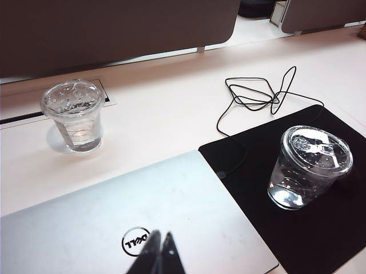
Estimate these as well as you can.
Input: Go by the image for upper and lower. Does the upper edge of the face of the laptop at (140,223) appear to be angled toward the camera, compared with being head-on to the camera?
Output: No.
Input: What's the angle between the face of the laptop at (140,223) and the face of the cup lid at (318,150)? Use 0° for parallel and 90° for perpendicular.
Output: 7 degrees.
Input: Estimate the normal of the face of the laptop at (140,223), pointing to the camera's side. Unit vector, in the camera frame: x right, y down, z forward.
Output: (0.08, -0.69, -0.72)
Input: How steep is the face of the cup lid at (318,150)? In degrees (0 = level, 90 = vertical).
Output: 8 degrees.
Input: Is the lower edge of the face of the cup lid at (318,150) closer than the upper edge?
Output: Yes.
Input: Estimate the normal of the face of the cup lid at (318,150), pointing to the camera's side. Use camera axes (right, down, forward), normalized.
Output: (0.06, -0.60, -0.80)
